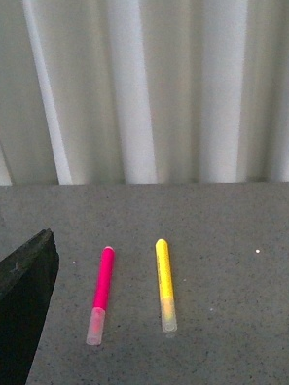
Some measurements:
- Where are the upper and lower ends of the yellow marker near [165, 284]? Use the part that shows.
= [161, 239] and [169, 331]
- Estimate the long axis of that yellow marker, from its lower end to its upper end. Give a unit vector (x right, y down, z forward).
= [-0.03, -0.60, 0.80]
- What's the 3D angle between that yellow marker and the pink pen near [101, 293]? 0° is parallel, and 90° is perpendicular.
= 4 deg
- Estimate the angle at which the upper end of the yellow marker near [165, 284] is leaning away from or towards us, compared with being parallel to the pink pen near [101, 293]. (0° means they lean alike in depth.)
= 0 deg
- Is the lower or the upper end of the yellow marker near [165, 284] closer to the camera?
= lower
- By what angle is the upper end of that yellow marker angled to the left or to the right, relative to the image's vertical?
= 5 deg left
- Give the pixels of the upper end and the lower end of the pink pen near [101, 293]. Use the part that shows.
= [109, 246] and [93, 345]
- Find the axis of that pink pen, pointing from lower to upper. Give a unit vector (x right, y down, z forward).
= [0.05, -0.60, 0.80]
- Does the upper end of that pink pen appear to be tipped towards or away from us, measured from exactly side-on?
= away
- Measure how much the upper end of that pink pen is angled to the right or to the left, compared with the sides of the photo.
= 10 deg right
